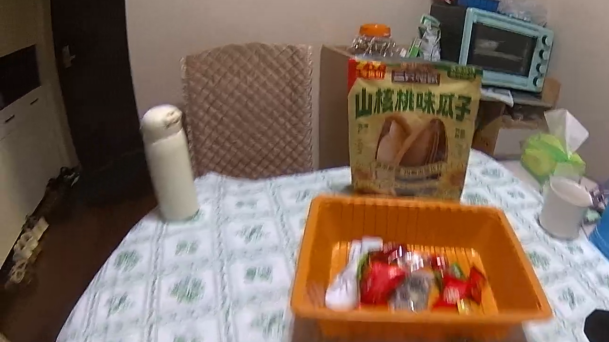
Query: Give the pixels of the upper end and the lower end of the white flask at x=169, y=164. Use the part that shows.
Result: x=159, y=105 and x=182, y=222
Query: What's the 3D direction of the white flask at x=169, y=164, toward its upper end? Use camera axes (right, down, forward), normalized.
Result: x=-0.02, y=-0.90, z=-0.44
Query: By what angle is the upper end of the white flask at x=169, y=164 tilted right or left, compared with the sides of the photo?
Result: 11° left
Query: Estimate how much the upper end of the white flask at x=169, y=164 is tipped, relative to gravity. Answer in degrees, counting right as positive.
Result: 1
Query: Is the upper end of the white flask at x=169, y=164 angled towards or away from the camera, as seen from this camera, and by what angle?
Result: 22° towards
